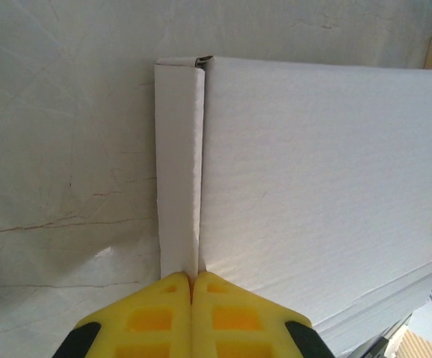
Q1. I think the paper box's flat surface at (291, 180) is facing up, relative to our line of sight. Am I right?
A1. No.

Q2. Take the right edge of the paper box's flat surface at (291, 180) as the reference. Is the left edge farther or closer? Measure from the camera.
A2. Closer.

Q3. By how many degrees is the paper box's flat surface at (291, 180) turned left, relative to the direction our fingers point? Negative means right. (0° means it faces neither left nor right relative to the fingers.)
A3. -30

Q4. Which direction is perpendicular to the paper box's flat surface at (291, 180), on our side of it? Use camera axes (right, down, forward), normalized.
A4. (0.58, 0.34, -0.74)

